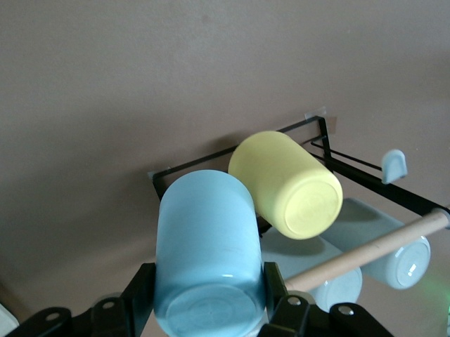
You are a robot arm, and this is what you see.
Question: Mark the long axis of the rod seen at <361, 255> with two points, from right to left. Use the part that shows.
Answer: <448, 216> and <287, 289>

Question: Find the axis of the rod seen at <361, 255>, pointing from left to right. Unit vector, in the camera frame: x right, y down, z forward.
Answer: (0.93, -0.32, 0.18)

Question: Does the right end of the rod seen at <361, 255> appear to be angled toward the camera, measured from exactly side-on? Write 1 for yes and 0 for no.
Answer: 0

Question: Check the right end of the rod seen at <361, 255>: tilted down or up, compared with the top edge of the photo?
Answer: Up

